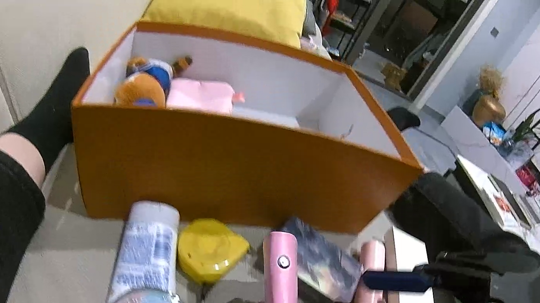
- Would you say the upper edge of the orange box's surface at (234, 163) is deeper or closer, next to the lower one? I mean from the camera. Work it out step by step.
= Normal (right, down, forward): x=0.15, y=0.66, z=-0.74
Result: closer
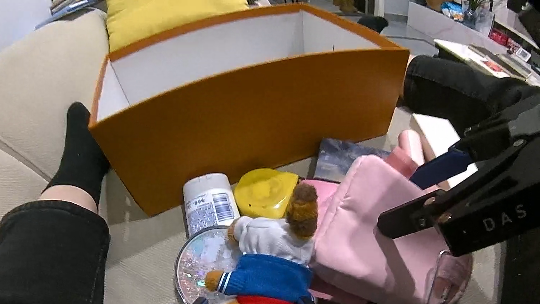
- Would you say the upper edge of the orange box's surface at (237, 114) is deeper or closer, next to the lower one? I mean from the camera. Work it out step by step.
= Normal (right, down, forward): x=0.35, y=0.64, z=-0.68
Result: closer
